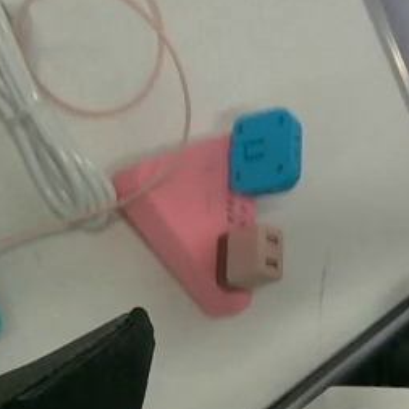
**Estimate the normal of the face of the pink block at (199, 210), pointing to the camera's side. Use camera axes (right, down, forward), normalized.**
(0.69, -0.19, -0.70)

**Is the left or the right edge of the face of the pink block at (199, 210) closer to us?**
Left.

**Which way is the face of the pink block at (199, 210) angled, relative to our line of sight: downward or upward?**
Up.

